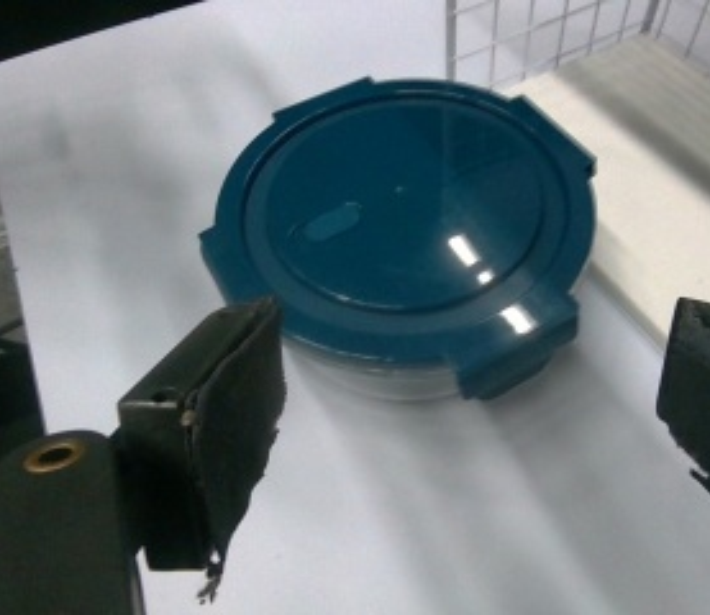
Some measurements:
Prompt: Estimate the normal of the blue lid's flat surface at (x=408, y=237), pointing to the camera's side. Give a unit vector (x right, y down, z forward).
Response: (-0.12, -0.53, -0.84)

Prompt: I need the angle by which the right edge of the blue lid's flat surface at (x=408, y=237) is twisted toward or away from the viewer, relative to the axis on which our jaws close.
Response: toward by 2°

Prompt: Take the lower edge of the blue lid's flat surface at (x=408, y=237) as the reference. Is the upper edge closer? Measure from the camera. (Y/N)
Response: N

